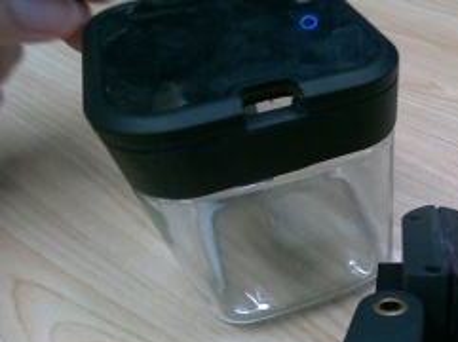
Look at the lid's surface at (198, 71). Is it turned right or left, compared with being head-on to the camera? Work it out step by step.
Normal (right, down, forward): [-0.26, -0.72, -0.65]
Result: Left.
